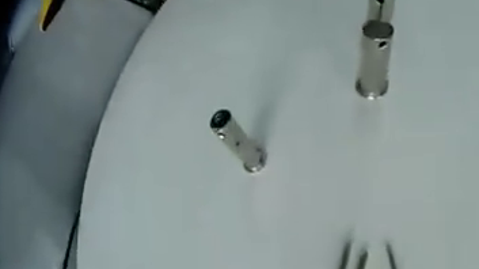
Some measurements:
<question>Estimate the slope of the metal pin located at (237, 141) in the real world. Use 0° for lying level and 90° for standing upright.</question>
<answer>89°.</answer>
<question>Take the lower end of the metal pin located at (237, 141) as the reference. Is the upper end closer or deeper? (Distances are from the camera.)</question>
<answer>Closer.</answer>
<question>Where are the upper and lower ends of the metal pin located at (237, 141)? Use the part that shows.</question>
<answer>(214, 114) and (262, 167)</answer>
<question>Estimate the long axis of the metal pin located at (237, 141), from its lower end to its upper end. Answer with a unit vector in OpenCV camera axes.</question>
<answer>x=-0.40, y=-0.44, z=-0.81</answer>
